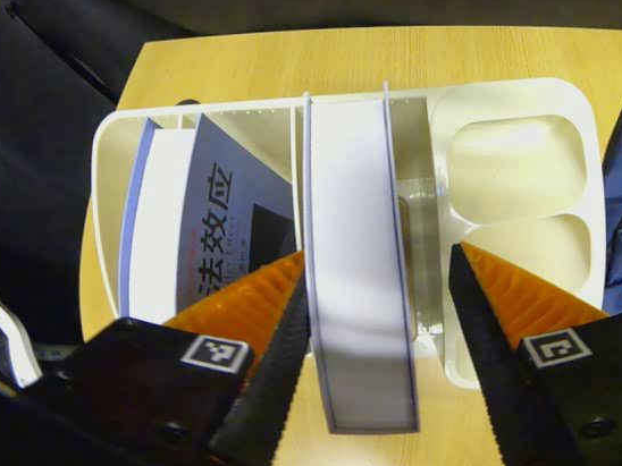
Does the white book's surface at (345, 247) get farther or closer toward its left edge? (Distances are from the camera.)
farther
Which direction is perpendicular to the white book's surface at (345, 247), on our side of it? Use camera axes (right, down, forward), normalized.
x=-0.23, y=-0.14, z=-0.96
